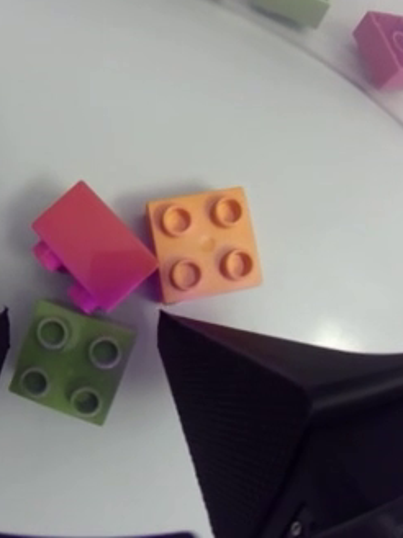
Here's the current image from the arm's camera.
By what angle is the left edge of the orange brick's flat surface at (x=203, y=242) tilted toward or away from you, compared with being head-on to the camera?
11 degrees toward

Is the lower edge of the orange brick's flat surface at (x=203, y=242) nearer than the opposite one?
yes

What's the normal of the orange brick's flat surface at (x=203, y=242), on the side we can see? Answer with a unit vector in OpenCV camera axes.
(0.18, -0.07, -0.98)

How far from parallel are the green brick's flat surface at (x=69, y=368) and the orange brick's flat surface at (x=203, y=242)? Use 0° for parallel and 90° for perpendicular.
2 degrees

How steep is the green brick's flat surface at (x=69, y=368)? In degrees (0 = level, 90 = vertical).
1 degree

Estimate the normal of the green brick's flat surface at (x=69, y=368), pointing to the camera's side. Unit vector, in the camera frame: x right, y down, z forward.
(0.20, -0.05, -0.98)

